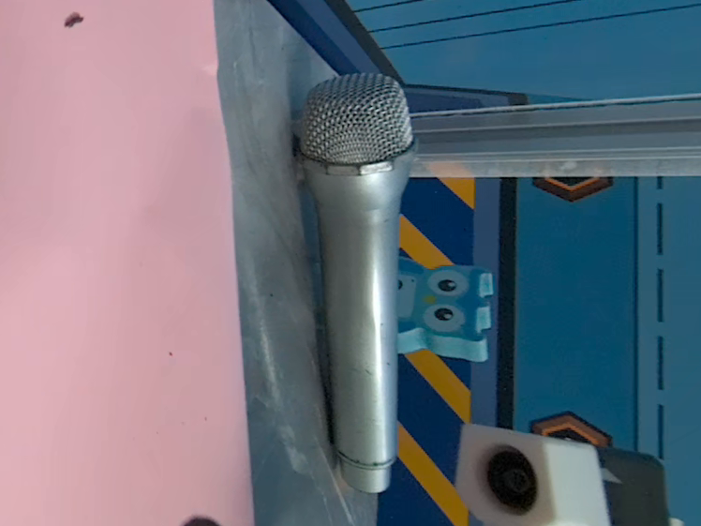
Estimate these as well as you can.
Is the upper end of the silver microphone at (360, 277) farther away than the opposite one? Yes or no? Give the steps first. Ends: upper (357, 74); lower (361, 491)
Axis, lower to upper (right, down, forward): x=0.01, y=-0.84, z=-0.54
Result: No
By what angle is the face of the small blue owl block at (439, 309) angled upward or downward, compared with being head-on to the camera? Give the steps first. Normal (right, down, forward): x=-0.12, y=-0.61, z=-0.78
Result: 35 degrees upward
